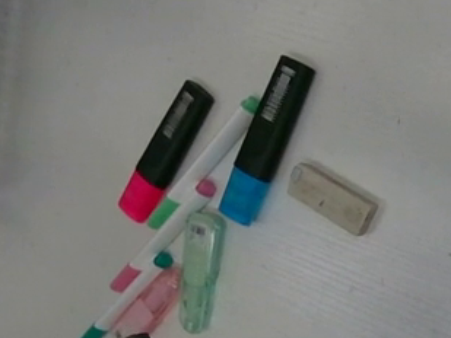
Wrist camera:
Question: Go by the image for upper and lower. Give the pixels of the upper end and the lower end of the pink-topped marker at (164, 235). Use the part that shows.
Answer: (213, 182) and (114, 290)

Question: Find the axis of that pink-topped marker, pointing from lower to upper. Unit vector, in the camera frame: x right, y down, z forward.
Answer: x=0.60, y=-0.66, z=-0.45

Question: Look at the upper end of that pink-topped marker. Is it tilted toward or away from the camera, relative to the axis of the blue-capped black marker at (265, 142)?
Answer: Toward the camera.

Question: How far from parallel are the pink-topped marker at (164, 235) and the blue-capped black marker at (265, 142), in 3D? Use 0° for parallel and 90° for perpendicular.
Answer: 24°.

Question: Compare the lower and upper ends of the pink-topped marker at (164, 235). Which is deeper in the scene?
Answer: The lower end.

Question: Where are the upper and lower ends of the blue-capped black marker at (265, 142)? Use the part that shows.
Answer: (298, 61) and (233, 220)

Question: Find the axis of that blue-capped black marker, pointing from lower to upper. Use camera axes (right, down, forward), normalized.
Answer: x=0.36, y=-0.90, z=-0.24

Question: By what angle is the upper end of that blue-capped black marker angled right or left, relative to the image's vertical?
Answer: 22° right.

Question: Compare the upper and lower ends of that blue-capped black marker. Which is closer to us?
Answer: The upper end.

